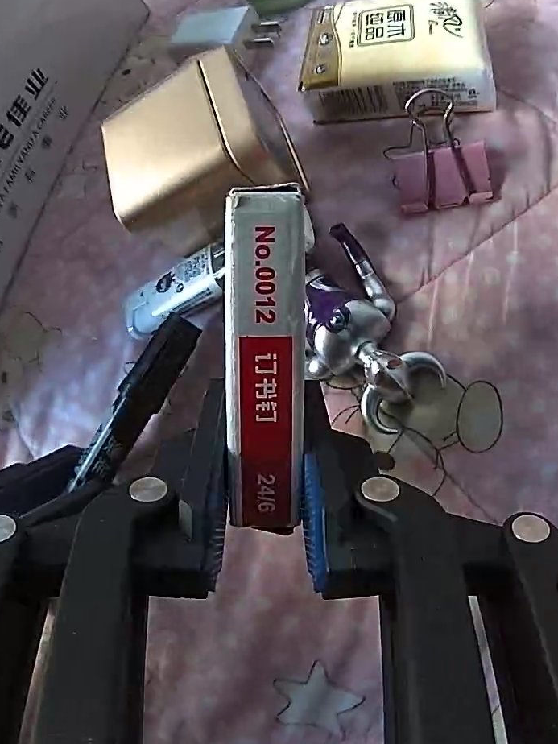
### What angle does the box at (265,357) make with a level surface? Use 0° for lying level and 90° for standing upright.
23°

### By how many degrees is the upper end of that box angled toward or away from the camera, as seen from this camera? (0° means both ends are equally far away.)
11° toward the camera

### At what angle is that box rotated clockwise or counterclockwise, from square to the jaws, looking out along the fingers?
1° clockwise

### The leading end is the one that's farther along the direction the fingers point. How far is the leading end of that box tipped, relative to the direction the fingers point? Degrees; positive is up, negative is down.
74

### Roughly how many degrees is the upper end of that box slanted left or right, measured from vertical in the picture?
1° right

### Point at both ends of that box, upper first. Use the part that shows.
(267,184) and (262,528)

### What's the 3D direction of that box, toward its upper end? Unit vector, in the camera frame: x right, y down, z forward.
x=0.02, y=-0.98, z=-0.20

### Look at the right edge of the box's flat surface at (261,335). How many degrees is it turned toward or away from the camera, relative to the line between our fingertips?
1° toward the camera

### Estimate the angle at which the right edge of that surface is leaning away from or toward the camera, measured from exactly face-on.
0°

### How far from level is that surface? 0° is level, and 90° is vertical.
34°

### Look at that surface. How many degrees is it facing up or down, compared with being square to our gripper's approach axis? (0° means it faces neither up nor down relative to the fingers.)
16° up

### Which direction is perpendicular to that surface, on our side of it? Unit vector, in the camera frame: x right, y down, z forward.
x=0.03, y=0.19, z=-0.98

